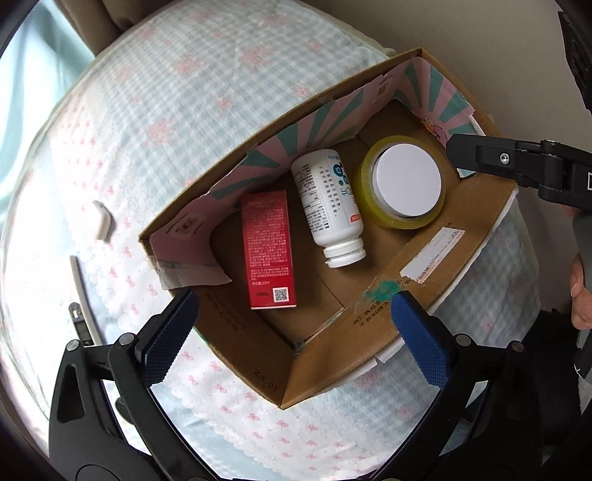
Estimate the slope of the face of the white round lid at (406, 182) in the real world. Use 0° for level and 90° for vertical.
4 degrees.
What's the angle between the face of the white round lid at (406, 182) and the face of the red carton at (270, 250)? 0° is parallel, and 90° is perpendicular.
4 degrees.
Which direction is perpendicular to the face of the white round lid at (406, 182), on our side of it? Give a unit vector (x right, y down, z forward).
[-0.06, 0.05, -1.00]
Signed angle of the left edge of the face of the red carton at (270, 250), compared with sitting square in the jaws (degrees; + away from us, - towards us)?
2
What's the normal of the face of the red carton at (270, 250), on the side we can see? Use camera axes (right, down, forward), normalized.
[-0.02, -0.01, -1.00]
